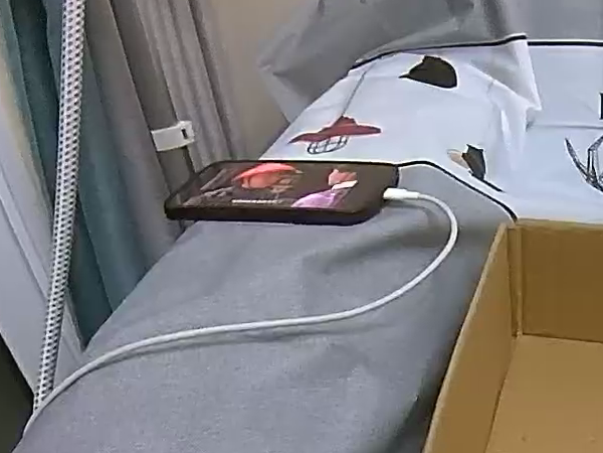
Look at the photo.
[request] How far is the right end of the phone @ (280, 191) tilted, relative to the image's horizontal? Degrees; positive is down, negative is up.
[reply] -1
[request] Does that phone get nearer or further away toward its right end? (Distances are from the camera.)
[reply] nearer
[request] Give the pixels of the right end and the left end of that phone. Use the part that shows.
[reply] (397, 193) and (164, 195)
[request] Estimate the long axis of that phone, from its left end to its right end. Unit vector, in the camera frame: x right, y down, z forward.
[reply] x=0.91, y=0.04, z=-0.41
